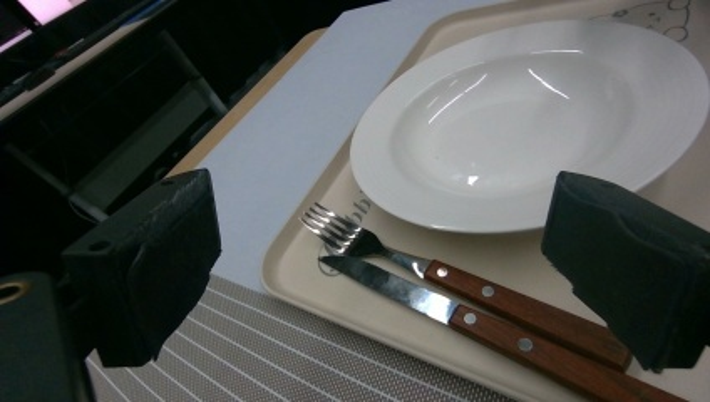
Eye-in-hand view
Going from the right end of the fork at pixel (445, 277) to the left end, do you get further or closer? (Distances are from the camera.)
further

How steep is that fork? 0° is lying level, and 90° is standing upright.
2 deg

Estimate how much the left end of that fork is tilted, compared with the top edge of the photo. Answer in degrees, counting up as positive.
23

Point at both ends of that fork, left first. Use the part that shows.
(301, 215) and (631, 357)

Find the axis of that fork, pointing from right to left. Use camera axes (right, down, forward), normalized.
[-0.67, -0.22, 0.71]

